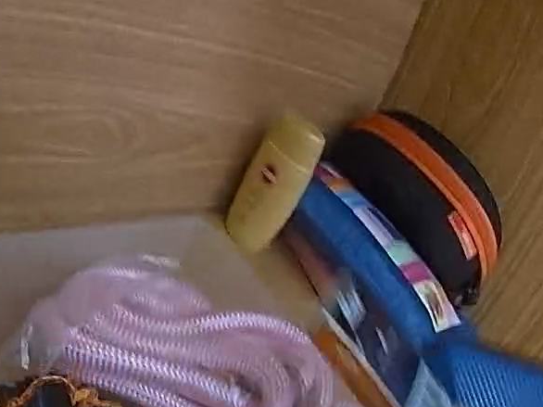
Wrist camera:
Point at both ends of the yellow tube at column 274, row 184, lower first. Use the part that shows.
column 242, row 250 and column 303, row 117
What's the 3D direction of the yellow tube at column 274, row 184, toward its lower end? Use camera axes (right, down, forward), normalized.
(-0.42, 0.82, 0.38)
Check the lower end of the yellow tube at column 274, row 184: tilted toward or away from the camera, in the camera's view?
Away.
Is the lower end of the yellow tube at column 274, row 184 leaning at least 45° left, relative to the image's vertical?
No.
